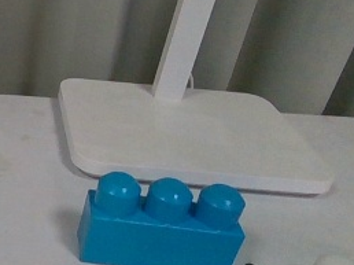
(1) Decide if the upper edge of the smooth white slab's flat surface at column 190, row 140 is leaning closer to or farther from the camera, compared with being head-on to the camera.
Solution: Farther
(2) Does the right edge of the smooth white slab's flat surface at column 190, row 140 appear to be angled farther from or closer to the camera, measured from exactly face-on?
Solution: Farther
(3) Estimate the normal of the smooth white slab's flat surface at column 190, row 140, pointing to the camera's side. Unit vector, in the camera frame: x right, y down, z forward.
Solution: x=0.27, y=-0.86, z=-0.43
